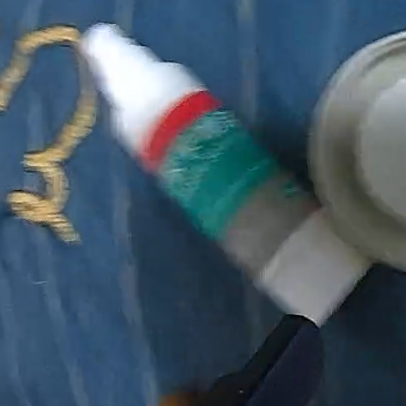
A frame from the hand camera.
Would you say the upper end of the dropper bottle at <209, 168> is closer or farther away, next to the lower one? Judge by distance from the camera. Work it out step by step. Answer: Ends: upper <90, 27>; lower <345, 296>
Axis, lower to upper (right, down, forward): [-0.68, -0.66, 0.33]
Result: farther away
